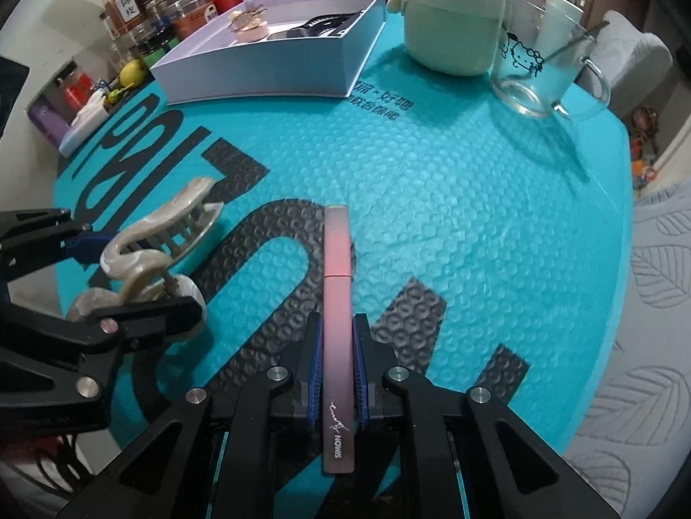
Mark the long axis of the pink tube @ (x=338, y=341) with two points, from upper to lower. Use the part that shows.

(x=334, y=205) and (x=341, y=474)

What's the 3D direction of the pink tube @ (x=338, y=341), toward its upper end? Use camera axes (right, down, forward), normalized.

[-0.04, -0.91, 0.40]

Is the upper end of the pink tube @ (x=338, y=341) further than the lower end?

yes

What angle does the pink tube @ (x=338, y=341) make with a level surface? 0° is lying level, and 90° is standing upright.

2 degrees

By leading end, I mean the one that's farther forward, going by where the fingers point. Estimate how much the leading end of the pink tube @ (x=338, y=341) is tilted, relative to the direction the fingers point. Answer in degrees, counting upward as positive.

49

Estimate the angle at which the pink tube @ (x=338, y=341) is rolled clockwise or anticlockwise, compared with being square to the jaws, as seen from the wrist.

anticlockwise by 2 degrees

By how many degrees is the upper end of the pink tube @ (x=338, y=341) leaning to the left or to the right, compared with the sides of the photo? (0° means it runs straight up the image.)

to the left by 1 degree

